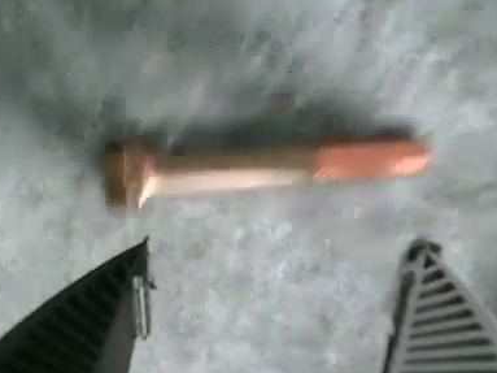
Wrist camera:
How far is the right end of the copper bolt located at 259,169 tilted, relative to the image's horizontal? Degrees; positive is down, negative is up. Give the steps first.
Ends: right 429,157; left 104,181
Result: -4

